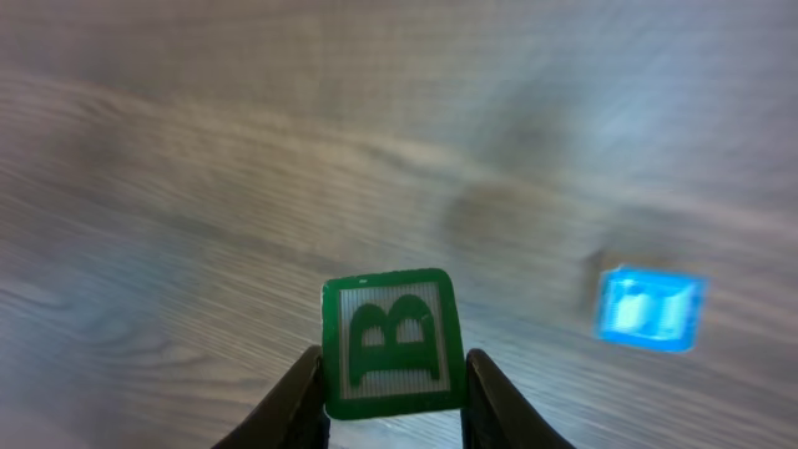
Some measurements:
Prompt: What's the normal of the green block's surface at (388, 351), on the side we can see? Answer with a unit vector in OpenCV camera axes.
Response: (-0.02, -0.30, -0.95)

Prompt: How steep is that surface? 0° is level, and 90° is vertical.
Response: 32°

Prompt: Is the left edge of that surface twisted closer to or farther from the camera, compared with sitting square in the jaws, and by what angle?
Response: 1° farther

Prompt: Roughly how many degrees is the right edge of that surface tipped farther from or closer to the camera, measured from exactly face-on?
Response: 3° closer

